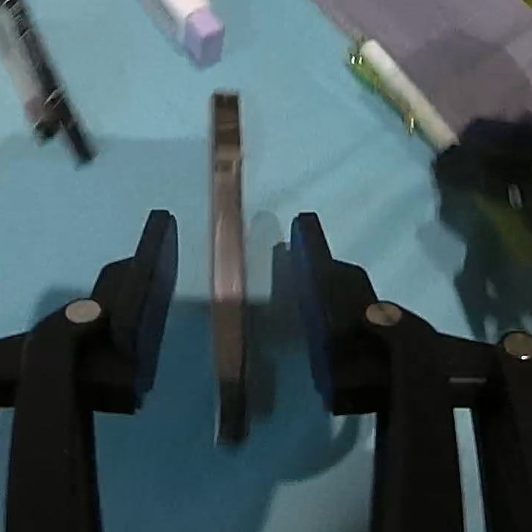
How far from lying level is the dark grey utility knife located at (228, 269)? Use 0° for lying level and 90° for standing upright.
1 degree
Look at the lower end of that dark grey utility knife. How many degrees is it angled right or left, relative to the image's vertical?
Right by 2 degrees
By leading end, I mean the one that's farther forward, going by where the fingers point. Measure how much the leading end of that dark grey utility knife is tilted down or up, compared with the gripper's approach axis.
Up by 40 degrees
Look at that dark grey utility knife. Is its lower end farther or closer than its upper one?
Closer
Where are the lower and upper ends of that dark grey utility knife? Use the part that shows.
(234, 444) and (224, 91)
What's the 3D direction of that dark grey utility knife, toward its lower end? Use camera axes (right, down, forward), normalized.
(0.06, 0.96, -0.26)
